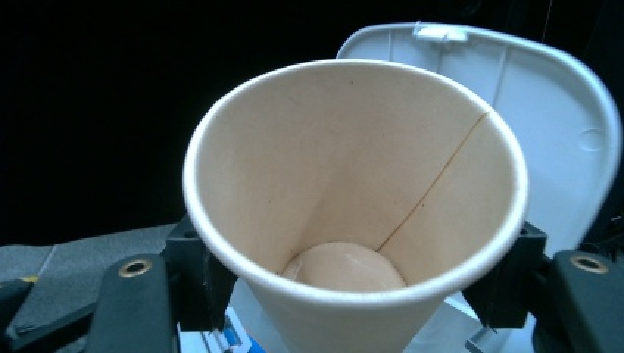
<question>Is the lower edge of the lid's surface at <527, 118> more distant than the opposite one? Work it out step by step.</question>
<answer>Normal (right, down, forward): x=-0.83, y=0.31, z=-0.47
Result: Yep.</answer>
